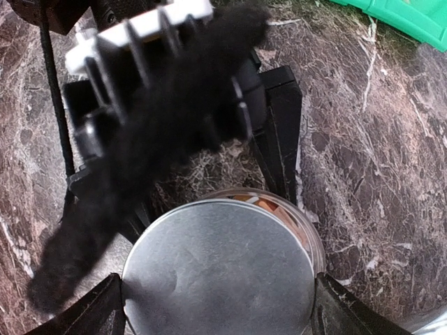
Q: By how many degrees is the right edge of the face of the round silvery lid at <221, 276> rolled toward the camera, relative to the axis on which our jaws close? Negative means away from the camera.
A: -1
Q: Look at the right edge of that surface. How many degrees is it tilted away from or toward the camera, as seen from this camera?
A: 1° away
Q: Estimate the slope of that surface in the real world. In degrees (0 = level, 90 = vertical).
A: 2°
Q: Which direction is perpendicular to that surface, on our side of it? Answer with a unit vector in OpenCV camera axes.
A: x=0.03, y=-0.18, z=-0.98
